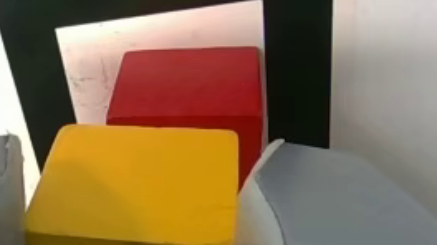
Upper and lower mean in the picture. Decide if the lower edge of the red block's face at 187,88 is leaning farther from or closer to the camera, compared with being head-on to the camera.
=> Closer
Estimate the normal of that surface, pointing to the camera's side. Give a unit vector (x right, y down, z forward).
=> x=-0.01, y=-0.86, z=-0.51
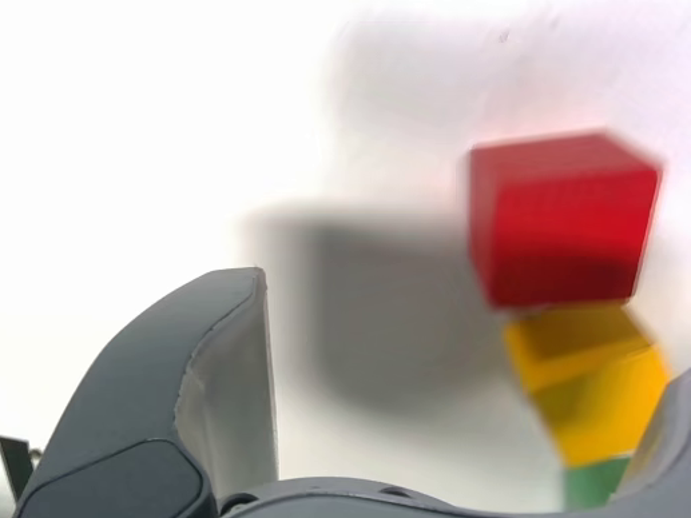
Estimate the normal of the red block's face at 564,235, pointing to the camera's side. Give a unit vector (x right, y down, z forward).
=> x=-0.04, y=0.45, z=-0.89
